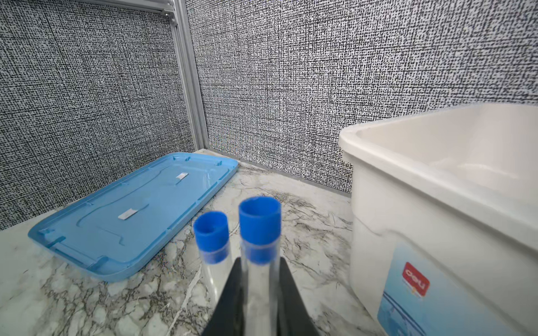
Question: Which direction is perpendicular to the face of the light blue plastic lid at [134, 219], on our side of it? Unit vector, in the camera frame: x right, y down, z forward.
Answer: x=-0.04, y=-0.89, z=-0.46

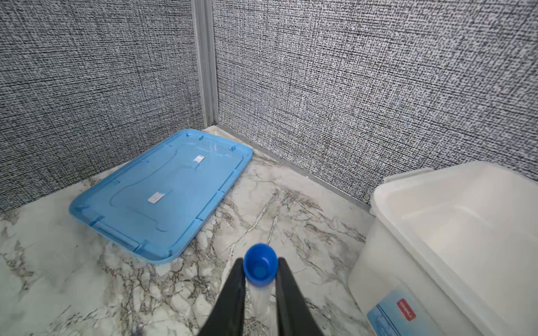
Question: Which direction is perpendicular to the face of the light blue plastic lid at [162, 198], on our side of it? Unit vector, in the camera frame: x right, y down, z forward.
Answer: x=0.10, y=-0.77, z=-0.63

